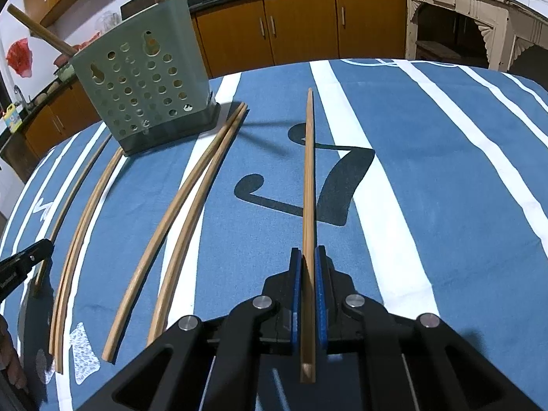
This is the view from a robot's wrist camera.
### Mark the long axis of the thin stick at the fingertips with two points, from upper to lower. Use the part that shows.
(310, 88) and (307, 383)

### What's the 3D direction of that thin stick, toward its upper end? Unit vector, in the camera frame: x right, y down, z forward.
(0.10, -0.80, 0.60)

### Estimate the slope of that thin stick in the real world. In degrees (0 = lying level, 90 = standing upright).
0 deg.

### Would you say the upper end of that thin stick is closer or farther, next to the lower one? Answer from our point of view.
Farther.

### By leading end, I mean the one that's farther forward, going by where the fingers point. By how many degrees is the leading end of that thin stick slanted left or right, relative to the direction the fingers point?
1 deg right.

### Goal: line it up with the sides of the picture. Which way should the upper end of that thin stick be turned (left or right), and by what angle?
Turn it 1 deg left.

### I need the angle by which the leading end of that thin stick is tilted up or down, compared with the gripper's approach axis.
35 deg up.

